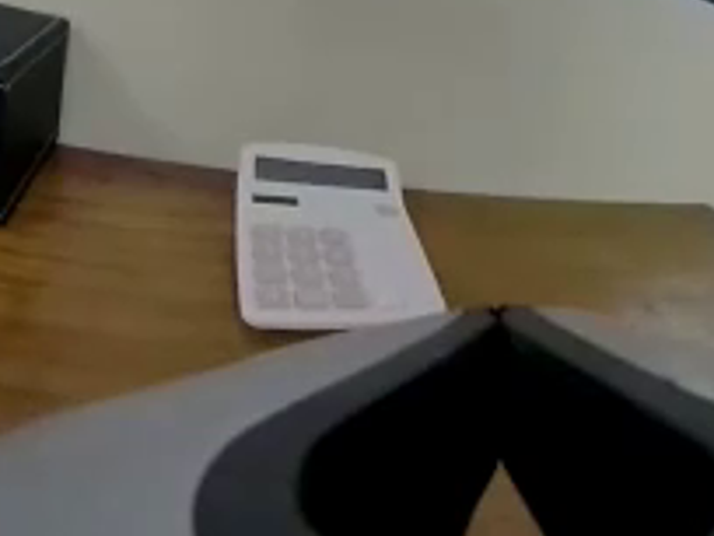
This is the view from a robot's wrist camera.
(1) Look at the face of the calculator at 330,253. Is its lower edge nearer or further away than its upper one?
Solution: nearer
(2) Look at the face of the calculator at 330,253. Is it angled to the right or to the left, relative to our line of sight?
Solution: right
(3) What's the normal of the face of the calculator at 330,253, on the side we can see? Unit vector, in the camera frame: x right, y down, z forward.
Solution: x=0.24, y=-0.66, z=-0.71
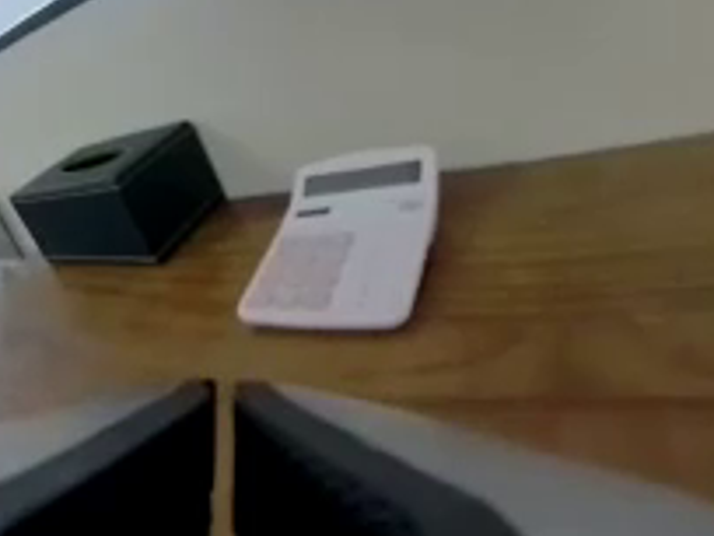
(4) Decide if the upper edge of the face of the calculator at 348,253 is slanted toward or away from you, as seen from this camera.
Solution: away
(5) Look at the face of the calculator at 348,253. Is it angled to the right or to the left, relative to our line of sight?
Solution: left
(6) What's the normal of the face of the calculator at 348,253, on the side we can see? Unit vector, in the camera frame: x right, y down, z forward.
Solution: x=-0.36, y=-0.63, z=-0.69
